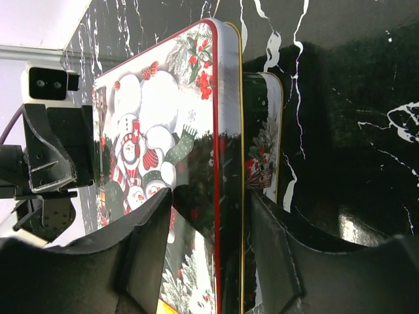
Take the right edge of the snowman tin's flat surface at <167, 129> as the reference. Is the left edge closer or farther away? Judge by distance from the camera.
Farther away.
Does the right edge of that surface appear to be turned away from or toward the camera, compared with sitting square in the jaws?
Toward the camera.
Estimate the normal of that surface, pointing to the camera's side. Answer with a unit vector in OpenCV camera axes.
[-0.74, 0.05, -0.67]
